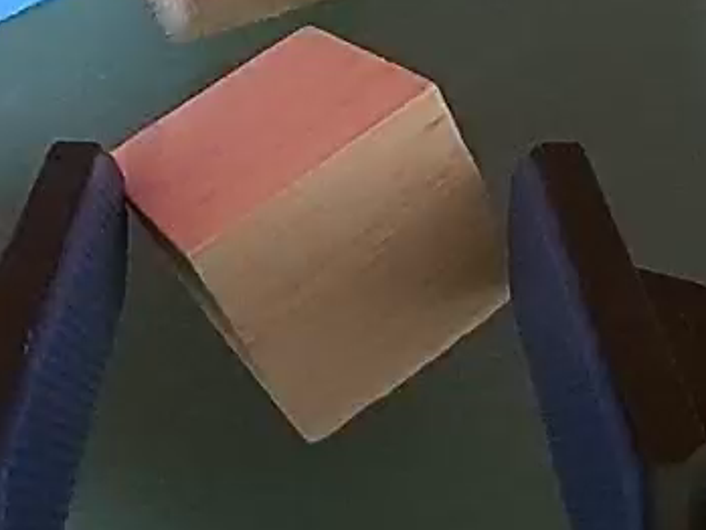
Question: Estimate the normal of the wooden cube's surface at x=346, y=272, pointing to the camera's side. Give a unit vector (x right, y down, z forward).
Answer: (0.44, 0.46, -0.77)

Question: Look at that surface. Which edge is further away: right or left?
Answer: Right.

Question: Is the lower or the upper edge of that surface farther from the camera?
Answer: Lower.

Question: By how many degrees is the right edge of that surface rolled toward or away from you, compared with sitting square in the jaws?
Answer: 24° away.

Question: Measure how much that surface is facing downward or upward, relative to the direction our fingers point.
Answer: 4° up.

